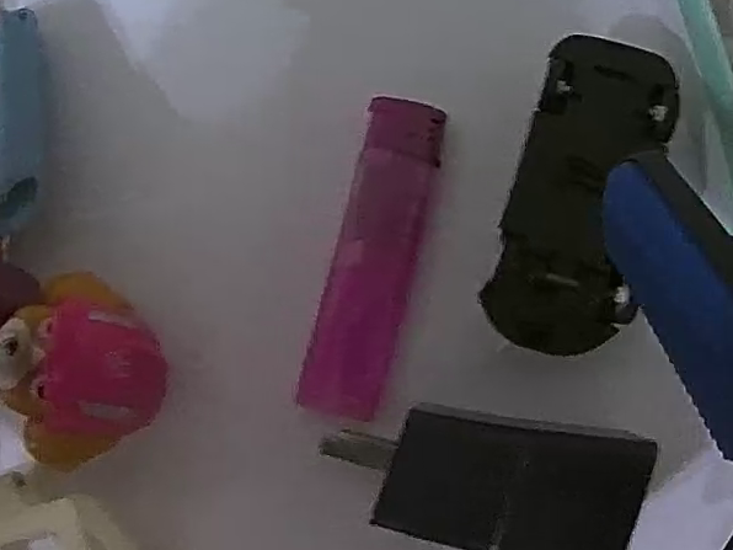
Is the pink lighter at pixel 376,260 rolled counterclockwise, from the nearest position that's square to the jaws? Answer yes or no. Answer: No.
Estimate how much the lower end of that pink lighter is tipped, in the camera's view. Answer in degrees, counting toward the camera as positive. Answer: 5
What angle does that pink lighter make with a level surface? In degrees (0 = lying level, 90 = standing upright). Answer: 2 degrees.
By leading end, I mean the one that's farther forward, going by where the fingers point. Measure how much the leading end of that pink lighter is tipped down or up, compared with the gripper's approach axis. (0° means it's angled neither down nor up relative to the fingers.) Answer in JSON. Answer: {"direction": "up", "degrees": 47}
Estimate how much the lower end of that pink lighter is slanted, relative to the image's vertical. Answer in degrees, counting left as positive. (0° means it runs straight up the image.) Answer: 17
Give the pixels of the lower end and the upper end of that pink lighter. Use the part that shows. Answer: 326,415 and 420,103
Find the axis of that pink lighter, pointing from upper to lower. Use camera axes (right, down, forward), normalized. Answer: (-0.27, 0.96, -0.06)
